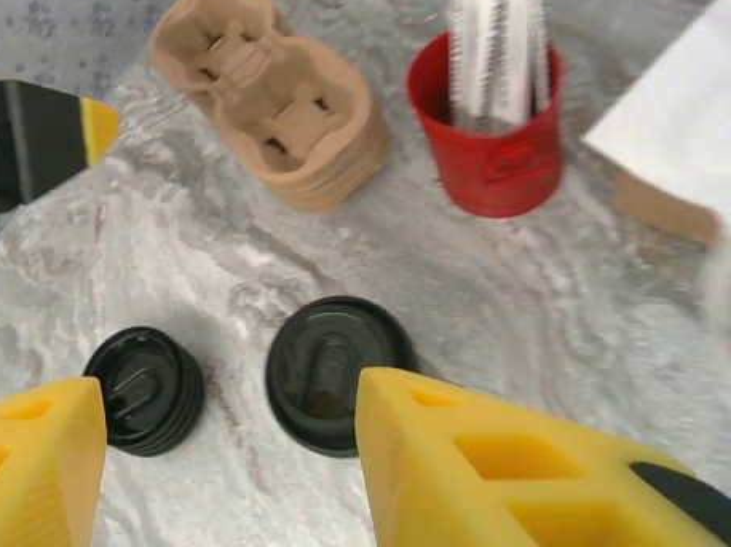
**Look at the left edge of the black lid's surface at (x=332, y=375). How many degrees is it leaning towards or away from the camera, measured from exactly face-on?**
18 degrees away from the camera

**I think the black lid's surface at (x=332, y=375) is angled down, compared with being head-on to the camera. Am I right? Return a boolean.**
false

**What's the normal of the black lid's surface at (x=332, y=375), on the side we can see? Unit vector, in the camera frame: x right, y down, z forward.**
x=-0.26, y=-0.37, z=-0.89

